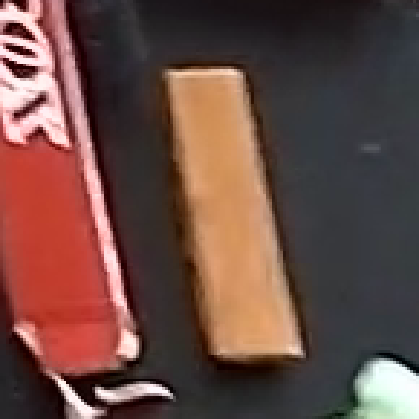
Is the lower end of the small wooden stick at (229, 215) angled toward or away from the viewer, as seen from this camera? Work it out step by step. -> Ends: lower (255, 368); upper (205, 63)
Axis, upper to lower (right, down, forward): x=0.11, y=0.72, z=-0.69
Result: Toward
